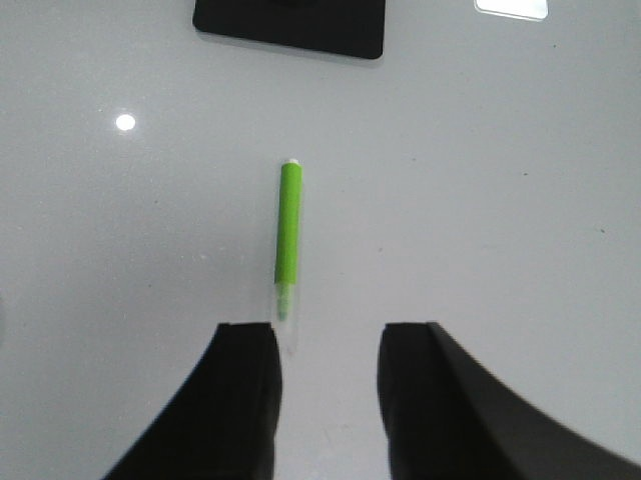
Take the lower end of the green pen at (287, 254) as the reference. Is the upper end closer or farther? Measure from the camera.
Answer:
farther
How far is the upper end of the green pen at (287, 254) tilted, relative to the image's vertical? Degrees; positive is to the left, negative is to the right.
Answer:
-2
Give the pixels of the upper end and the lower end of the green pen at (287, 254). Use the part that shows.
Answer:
(290, 159) and (283, 352)
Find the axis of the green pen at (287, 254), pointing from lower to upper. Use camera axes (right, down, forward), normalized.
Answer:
(0.02, -0.97, 0.24)
